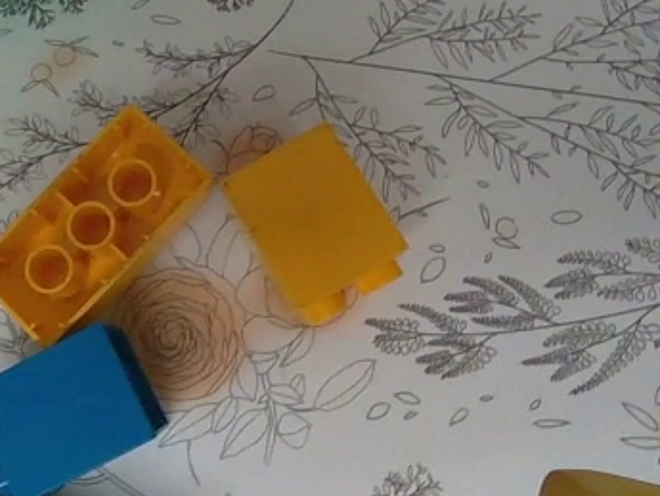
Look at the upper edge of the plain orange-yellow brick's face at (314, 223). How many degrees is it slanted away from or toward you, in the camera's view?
away from me by 10°

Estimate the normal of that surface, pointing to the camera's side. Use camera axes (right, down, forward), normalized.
(0.09, -0.14, -0.99)

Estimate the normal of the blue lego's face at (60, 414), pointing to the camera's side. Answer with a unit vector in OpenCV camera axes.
(0.11, -0.13, -0.99)

